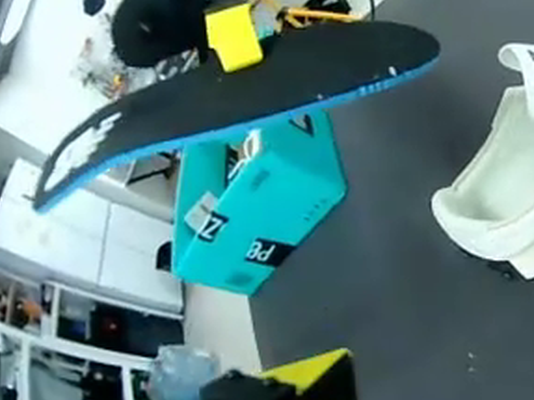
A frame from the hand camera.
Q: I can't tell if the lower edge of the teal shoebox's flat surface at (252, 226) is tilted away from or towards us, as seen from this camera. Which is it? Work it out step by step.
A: Normal (right, down, forward): x=0.12, y=0.70, z=-0.71
Result: away from us
